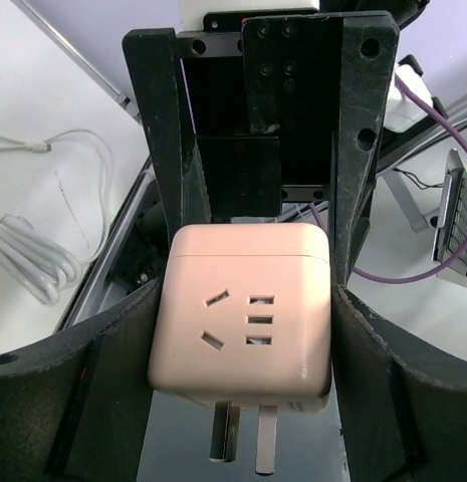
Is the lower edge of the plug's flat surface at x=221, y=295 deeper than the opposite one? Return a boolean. False
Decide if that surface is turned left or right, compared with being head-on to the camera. Left
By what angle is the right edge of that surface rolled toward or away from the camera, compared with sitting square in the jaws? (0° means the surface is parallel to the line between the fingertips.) 7 degrees toward the camera
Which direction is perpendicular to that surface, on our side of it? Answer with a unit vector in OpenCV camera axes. x=-0.18, y=-0.52, z=-0.84
